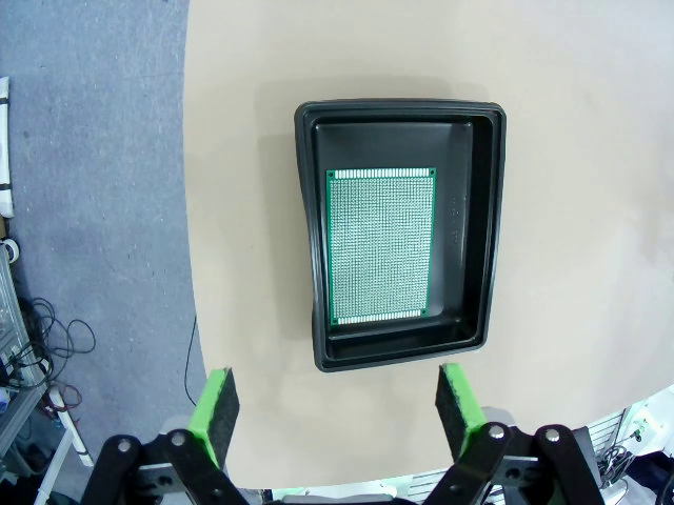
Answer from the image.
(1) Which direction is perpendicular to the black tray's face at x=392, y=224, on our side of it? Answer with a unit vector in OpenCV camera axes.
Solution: x=0.14, y=0.35, z=-0.92
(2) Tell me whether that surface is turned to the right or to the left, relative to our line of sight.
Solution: To the right
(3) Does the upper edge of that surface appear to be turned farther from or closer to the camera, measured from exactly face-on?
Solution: Closer to the camera
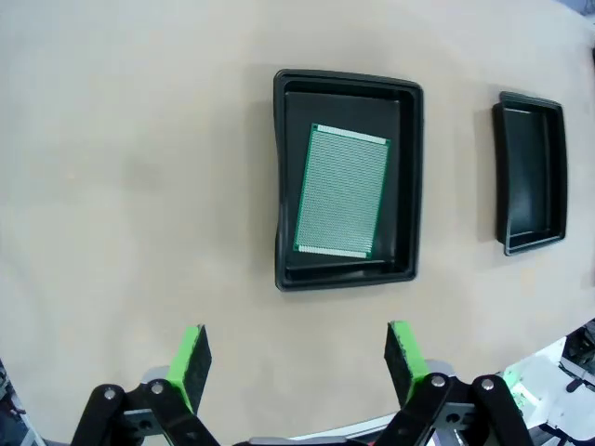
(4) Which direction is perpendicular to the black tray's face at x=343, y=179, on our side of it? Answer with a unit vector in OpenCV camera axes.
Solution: x=0.19, y=0.15, z=-0.97
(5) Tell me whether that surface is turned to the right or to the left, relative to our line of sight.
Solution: To the right
